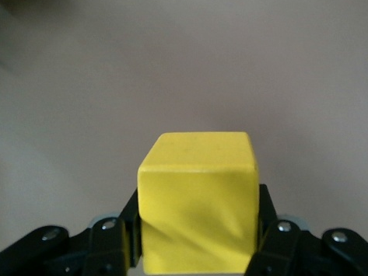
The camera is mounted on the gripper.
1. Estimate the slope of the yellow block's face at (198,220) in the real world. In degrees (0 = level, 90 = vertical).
8 degrees
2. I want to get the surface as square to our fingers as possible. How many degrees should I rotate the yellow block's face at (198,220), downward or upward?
Turn it 1 degree upward
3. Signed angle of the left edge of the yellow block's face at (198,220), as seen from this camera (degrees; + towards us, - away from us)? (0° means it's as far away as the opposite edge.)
-3
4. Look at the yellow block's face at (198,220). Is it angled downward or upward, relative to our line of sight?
Downward
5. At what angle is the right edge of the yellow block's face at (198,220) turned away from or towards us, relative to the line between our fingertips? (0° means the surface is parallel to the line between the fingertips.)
1 degree away from us
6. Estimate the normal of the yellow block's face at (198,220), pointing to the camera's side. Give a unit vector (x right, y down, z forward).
(-0.10, 0.29, -0.95)
